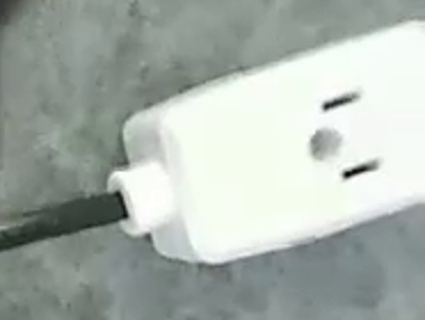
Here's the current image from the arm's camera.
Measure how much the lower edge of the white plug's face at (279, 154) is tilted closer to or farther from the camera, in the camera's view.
closer to the camera by 1°
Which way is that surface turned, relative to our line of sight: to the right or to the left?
to the right
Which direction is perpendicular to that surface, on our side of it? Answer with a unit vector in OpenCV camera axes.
x=0.43, y=-0.02, z=-0.90
